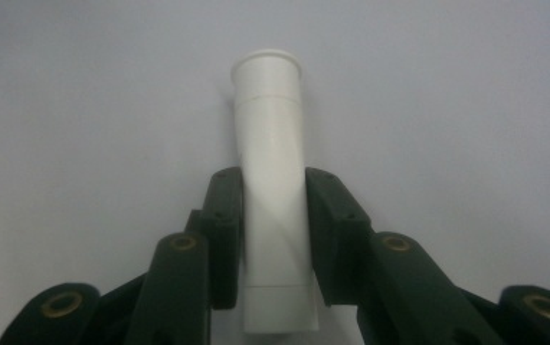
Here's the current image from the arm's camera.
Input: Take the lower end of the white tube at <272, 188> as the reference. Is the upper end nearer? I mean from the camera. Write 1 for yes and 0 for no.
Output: 0
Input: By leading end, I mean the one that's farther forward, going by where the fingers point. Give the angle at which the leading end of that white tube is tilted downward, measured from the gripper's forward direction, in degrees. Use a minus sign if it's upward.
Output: -56
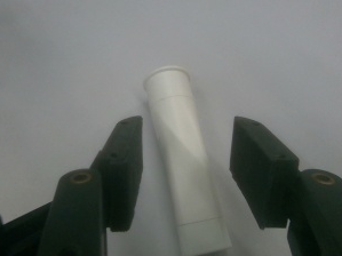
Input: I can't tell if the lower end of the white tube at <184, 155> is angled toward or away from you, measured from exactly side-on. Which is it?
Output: Toward.
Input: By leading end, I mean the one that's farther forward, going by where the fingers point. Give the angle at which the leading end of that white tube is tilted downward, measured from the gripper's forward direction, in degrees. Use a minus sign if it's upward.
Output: -44
